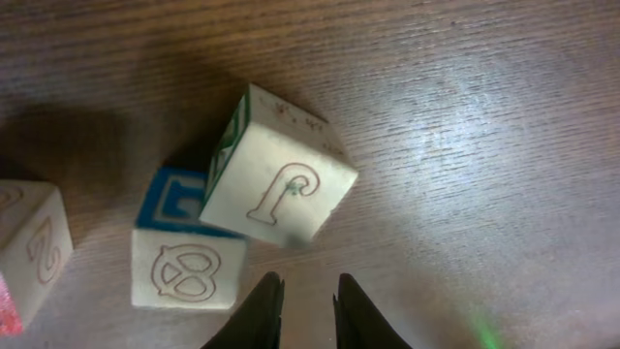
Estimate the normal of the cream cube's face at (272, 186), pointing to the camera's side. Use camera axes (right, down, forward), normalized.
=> [0.16, 0.43, -0.89]
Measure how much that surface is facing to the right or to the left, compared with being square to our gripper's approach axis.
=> Right by 9 degrees
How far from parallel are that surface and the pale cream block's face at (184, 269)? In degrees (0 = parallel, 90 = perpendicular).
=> 2 degrees
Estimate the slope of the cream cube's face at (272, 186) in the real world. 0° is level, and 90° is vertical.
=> 6 degrees
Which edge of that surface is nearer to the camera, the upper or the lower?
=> Upper
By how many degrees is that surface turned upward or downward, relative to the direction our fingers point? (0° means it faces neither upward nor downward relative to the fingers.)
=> Down by 1 degree
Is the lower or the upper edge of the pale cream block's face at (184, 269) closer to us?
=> Upper
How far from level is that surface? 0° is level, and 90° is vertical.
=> 7 degrees
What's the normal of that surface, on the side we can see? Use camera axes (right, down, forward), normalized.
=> [0.14, 0.41, -0.90]
